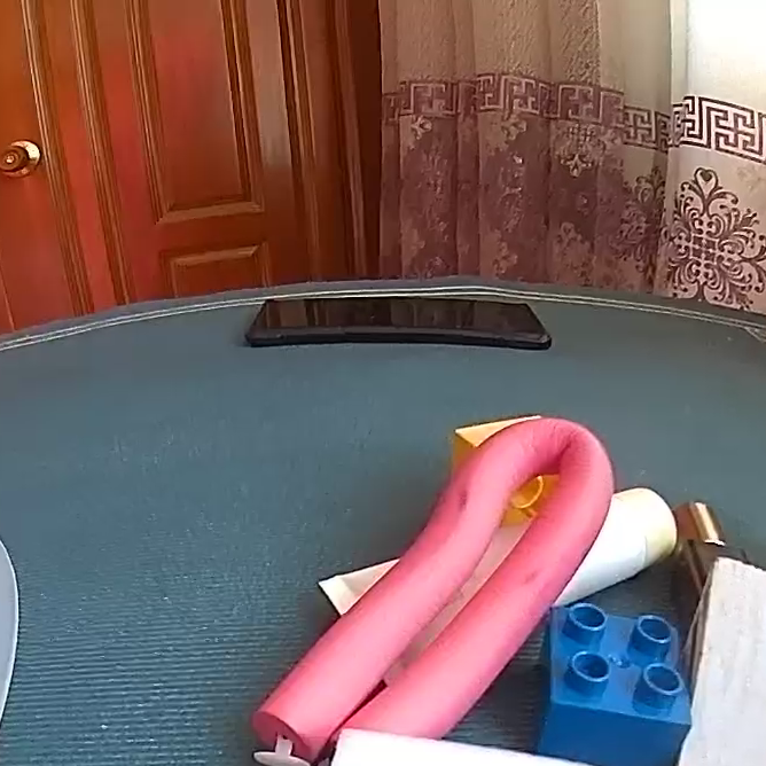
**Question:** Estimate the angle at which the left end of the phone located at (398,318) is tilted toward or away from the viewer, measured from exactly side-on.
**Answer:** 0 deg

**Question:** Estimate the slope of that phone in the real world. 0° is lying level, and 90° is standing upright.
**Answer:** 0 deg

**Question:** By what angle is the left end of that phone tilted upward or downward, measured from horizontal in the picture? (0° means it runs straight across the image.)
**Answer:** 1 deg up

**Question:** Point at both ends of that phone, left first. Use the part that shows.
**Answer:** (245,323) and (551,328)

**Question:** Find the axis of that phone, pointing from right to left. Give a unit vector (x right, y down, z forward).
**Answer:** x=-1.00, y=0.00, z=0.02

